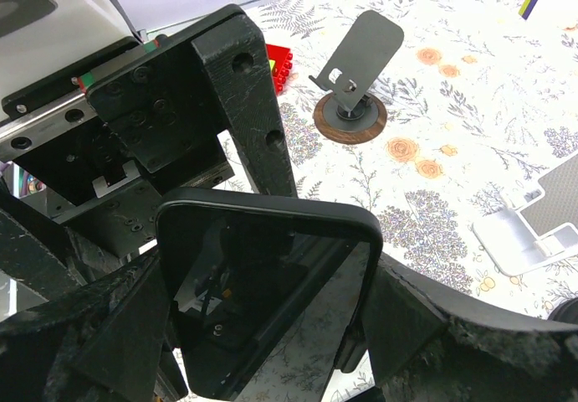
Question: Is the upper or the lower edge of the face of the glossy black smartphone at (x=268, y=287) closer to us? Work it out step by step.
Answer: Normal (right, down, forward): (-0.04, 0.54, -0.84)
Result: Upper

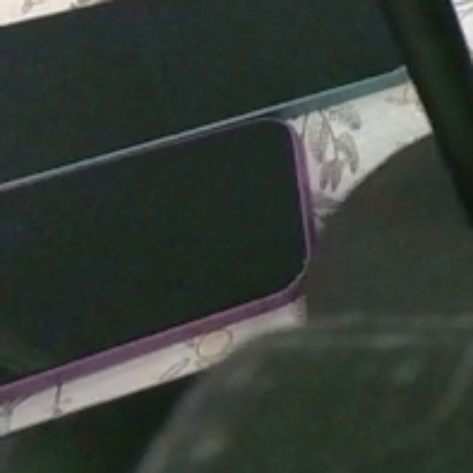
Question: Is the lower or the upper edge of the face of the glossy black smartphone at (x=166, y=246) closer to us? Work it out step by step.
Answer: Normal (right, down, forward): (-0.39, -0.48, -0.79)
Result: Lower

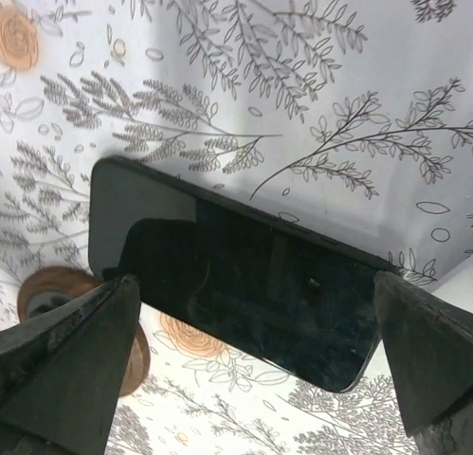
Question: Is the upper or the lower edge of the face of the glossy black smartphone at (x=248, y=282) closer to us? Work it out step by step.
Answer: Normal (right, down, forward): (-0.41, 0.36, -0.84)
Result: Upper

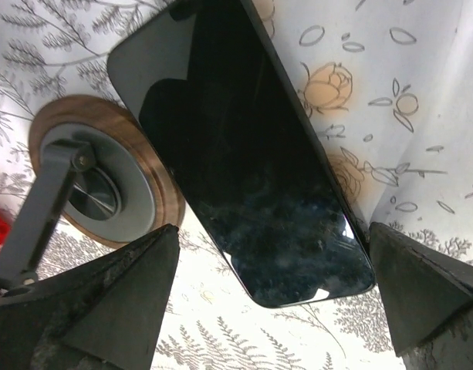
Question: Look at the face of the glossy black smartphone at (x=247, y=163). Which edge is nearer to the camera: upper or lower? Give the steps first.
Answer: Normal (right, down, forward): (-0.37, 0.47, -0.80)
Result: Upper

